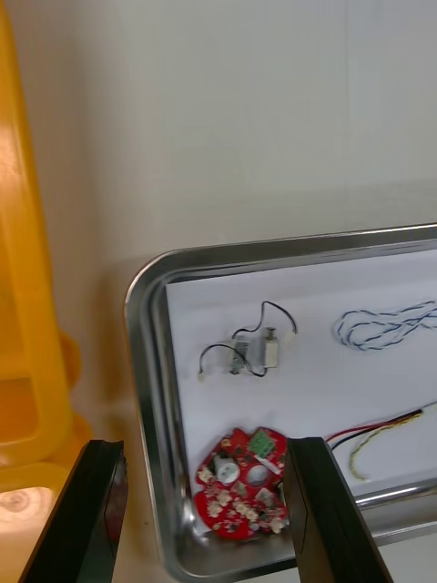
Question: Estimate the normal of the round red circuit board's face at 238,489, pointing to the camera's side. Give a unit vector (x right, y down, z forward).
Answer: (0.25, 0.12, -0.96)

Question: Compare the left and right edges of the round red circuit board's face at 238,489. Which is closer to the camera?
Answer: the left edge

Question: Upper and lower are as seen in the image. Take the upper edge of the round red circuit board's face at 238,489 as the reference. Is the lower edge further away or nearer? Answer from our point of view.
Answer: further away

